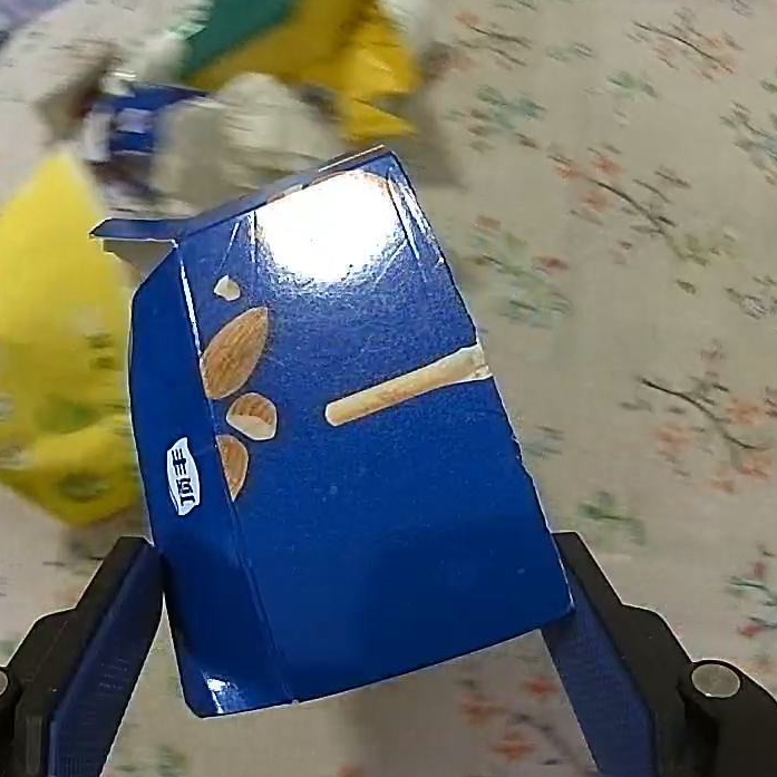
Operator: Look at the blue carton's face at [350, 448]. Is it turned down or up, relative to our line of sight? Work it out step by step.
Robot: Normal (right, down, forward): x=-0.16, y=-0.33, z=-0.93
Result: Up.
